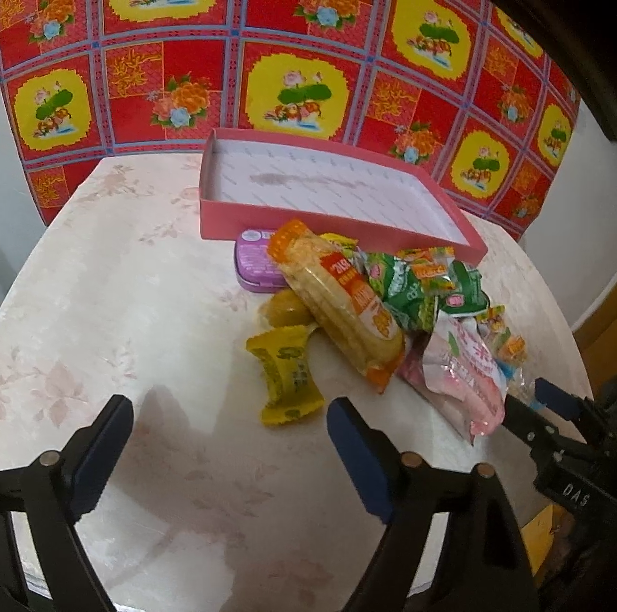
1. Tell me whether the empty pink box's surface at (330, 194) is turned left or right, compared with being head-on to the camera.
Right.
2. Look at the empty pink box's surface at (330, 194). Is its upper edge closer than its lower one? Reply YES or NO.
NO
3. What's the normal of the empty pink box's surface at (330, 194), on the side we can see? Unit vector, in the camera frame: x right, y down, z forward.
x=0.28, y=-0.59, z=-0.76
